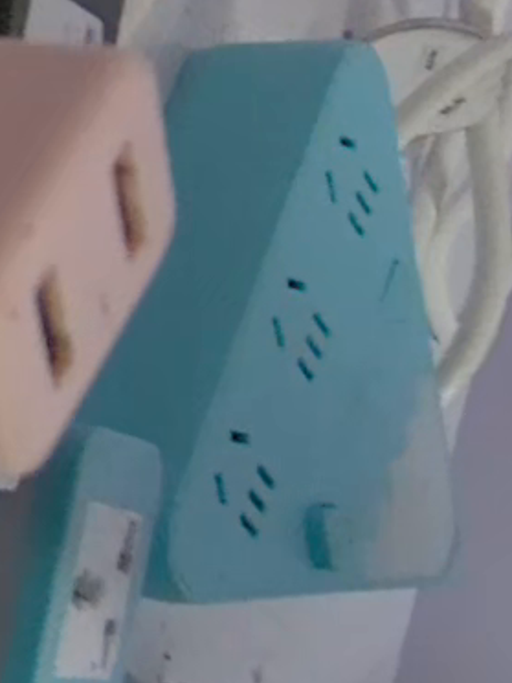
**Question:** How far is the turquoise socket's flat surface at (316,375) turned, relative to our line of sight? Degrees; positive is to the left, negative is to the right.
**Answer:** -69

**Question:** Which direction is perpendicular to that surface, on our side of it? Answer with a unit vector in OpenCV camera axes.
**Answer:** [0.93, 0.05, -0.38]

